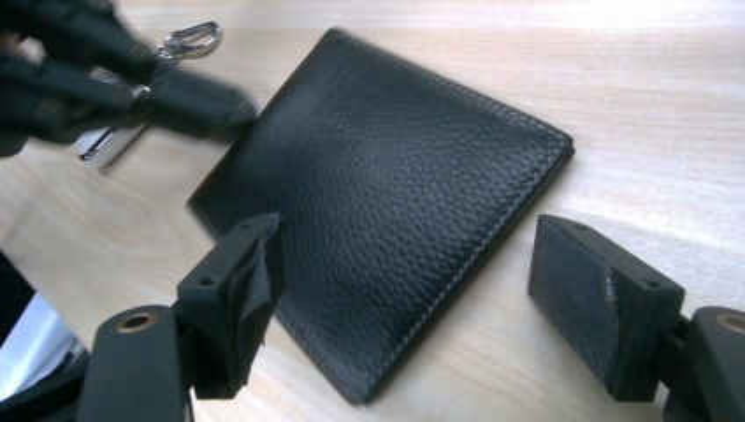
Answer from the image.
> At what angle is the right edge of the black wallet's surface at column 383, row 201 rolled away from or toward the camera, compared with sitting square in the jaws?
toward by 25 degrees
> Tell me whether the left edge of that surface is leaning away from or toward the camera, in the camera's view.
away
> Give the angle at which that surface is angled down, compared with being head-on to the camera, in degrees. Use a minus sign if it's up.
-20
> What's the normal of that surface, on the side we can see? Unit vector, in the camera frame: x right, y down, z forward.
(-0.41, -0.30, -0.86)
